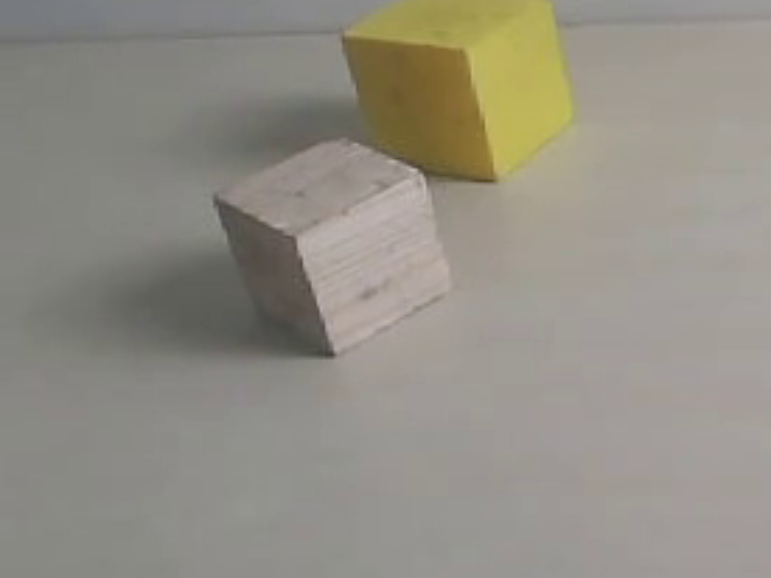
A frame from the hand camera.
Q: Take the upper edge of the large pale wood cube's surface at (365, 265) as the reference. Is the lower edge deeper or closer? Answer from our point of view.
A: deeper
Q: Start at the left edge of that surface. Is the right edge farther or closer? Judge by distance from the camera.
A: farther
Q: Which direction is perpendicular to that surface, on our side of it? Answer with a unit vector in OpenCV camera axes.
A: x=0.56, y=0.32, z=-0.76
